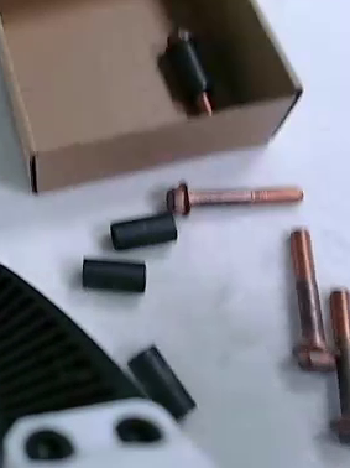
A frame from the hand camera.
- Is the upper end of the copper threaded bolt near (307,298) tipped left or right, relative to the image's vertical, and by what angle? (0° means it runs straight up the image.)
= 7° left
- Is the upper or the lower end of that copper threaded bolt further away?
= The upper end
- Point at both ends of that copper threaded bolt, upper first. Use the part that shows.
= (298,229) and (317,370)
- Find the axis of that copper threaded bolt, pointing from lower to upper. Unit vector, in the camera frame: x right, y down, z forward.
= [0.01, -0.89, 0.45]
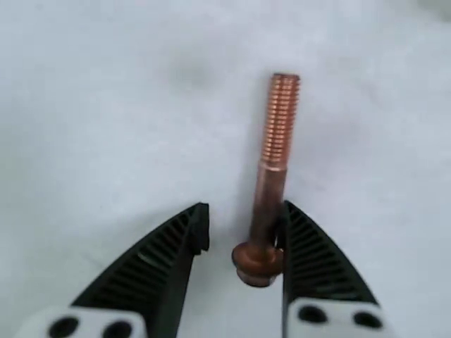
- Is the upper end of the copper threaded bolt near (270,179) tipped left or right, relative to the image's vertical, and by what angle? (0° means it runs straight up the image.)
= 9° right
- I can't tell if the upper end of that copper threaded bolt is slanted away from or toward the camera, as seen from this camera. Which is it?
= Toward the camera
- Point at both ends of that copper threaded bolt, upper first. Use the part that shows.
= (288,74) and (253,286)
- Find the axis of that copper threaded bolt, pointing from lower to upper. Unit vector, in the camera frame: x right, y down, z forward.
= [0.10, -0.93, -0.34]
